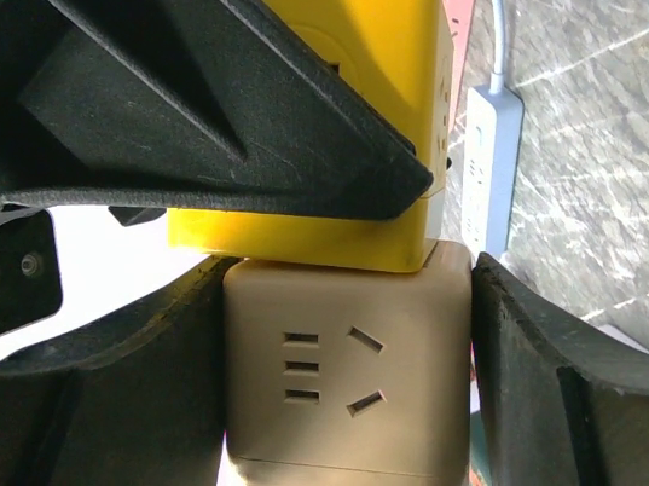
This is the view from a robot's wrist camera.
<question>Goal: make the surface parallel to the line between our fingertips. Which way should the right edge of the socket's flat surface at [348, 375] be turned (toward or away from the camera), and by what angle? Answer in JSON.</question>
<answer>{"turn": "away", "degrees": 8}</answer>
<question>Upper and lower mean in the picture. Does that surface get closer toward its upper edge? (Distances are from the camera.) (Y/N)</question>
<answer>Y</answer>
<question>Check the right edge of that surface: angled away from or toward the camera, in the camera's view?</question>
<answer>Toward</answer>
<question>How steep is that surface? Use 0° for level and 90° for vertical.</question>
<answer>66°</answer>
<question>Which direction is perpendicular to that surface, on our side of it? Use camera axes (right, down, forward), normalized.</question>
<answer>(-0.26, 0.19, -0.95)</answer>
